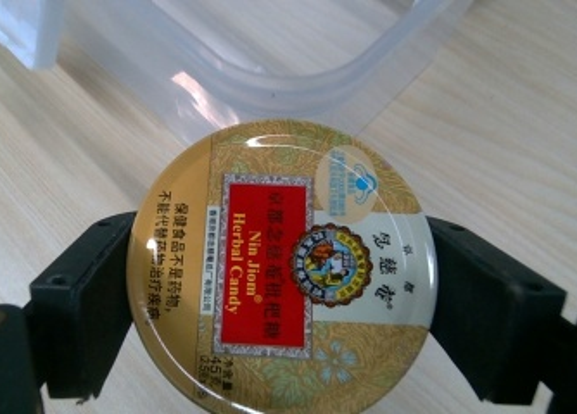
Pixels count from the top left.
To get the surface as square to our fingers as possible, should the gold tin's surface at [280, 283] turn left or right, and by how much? Turn it right by 3 deg.
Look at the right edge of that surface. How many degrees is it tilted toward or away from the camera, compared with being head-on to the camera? Away from the camera by 4 deg.
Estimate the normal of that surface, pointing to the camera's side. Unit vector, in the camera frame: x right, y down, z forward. [0.10, -0.23, -0.97]
